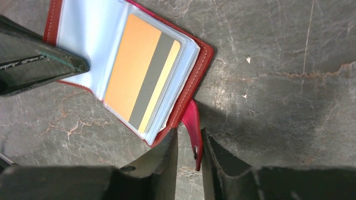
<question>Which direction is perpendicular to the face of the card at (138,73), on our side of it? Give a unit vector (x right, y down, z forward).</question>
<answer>[-0.53, 0.16, -0.84]</answer>
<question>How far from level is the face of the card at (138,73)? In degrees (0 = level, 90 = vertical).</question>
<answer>2 deg</answer>
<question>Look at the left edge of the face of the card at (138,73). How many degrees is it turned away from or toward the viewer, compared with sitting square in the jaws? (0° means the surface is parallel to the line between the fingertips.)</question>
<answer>28 deg away</answer>
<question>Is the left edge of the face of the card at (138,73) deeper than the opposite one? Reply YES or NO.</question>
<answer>YES</answer>
